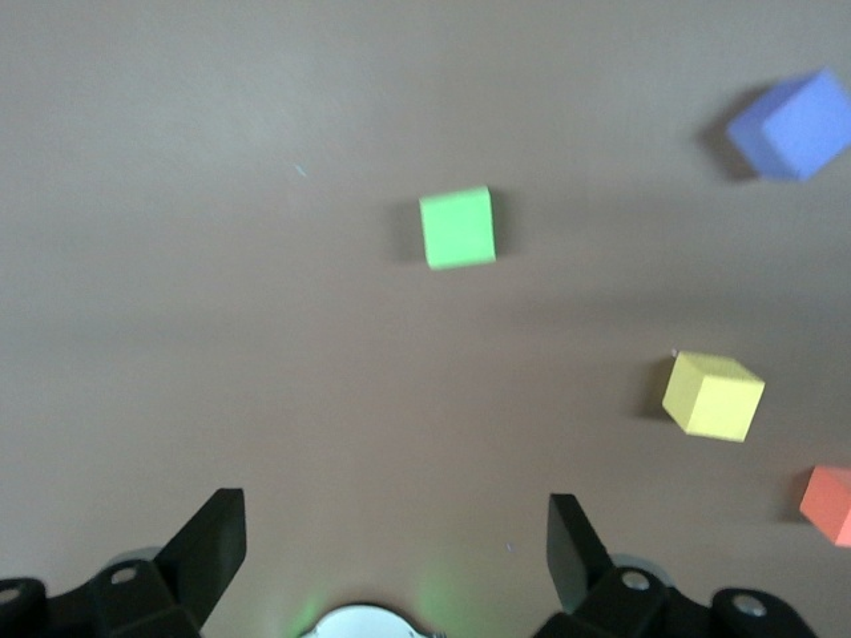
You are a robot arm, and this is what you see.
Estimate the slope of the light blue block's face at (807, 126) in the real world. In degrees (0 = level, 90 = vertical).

3°

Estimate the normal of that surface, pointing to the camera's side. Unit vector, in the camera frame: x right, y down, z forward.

(-0.08, 0.27, -0.96)

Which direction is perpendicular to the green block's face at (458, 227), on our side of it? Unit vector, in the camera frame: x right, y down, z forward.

(-0.02, 0.28, -0.96)

